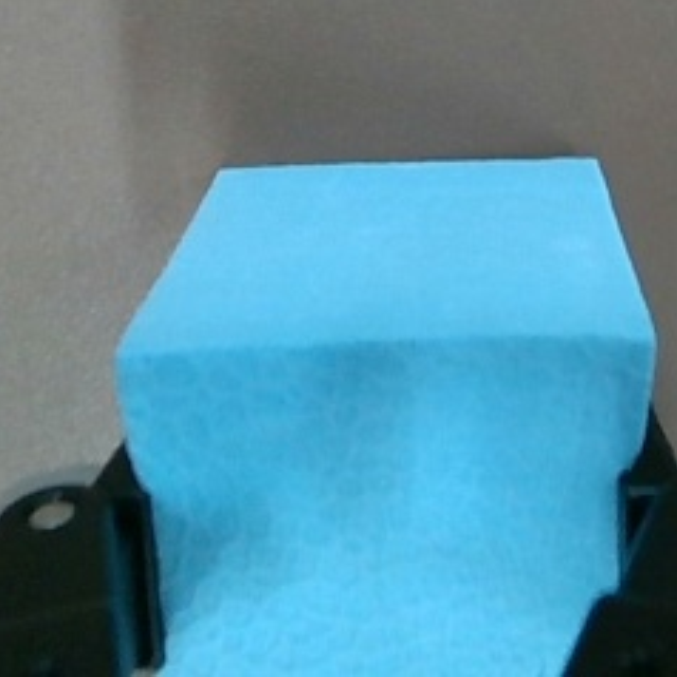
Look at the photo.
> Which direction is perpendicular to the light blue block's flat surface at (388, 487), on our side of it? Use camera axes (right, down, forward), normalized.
x=-0.06, y=0.44, z=-0.90
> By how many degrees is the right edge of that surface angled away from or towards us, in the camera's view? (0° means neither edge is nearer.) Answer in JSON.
{"direction": "towards", "degrees": 1}
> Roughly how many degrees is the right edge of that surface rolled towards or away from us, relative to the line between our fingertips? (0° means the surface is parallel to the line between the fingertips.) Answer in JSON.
{"direction": "away", "degrees": 3}
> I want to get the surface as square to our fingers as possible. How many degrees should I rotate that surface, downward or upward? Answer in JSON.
{"turn": "up", "degrees": 2}
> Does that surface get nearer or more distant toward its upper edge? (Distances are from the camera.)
nearer
